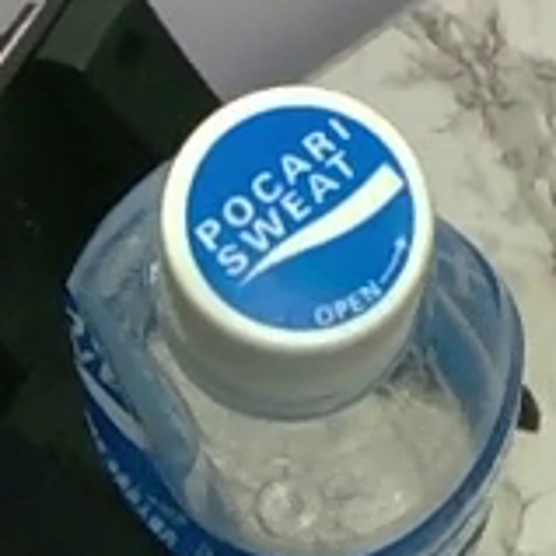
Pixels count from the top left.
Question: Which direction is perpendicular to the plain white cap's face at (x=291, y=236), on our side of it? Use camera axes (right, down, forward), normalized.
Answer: (0.05, -0.25, -0.97)

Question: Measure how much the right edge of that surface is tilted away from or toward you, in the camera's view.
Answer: away by 4°

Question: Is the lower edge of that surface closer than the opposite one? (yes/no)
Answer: yes

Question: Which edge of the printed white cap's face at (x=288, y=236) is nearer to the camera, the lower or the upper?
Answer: lower

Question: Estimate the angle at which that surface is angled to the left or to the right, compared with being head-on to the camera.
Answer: right by 4°

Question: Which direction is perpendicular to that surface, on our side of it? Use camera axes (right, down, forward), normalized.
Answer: (0.06, -0.25, -0.97)

